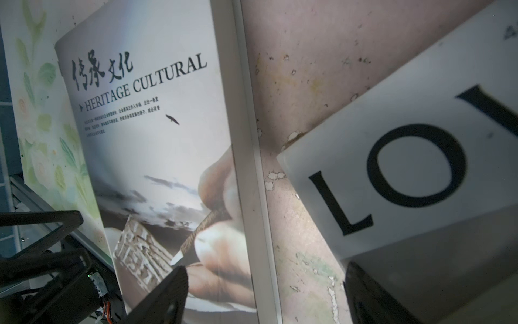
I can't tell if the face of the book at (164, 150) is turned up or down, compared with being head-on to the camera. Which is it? down
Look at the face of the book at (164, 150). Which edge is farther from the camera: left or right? the left edge
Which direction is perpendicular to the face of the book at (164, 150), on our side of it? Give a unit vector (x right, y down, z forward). (-0.41, 0.17, -0.90)
